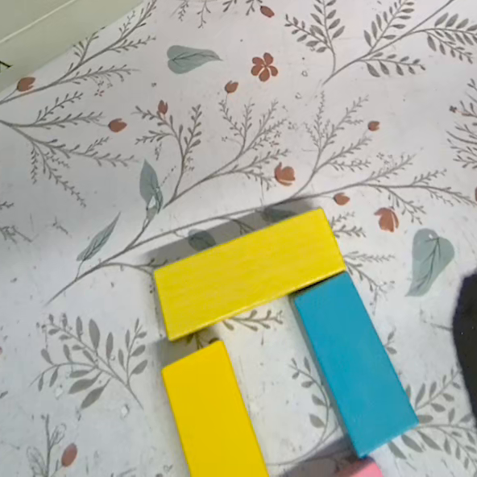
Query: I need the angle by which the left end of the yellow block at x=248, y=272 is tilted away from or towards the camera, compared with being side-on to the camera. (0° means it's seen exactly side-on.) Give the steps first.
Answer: Ends: left x=161, y=310; right x=333, y=234
Axis, right to left (right, down, forward): [-0.93, 0.36, -0.11]
Result: 6° towards the camera
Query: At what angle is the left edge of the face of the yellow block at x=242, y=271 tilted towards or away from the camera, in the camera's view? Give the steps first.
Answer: Normal (right, down, forward): [0.06, -0.14, -0.99]
Result: 4° towards the camera
